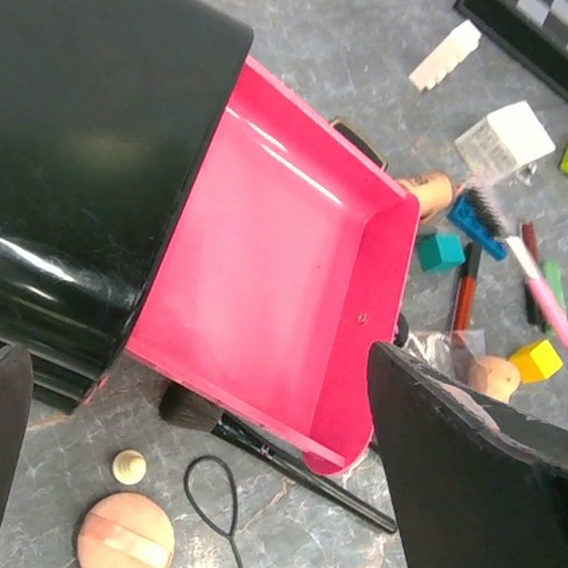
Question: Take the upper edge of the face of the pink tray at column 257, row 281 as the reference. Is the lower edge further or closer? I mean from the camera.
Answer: Closer.

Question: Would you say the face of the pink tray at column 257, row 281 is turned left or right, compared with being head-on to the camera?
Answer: Right.

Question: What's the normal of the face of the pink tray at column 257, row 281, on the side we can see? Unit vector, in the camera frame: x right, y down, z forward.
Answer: (0.65, -0.21, -0.73)

